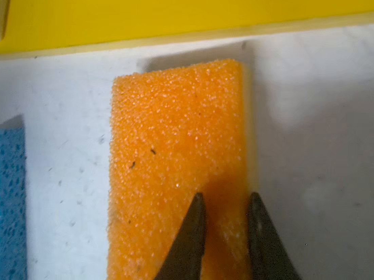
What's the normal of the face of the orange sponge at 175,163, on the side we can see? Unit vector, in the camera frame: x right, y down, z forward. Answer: x=-0.47, y=0.05, z=-0.88
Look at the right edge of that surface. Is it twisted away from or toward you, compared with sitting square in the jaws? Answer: Toward me
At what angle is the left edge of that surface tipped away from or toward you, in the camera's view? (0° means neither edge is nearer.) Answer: 31° away from me
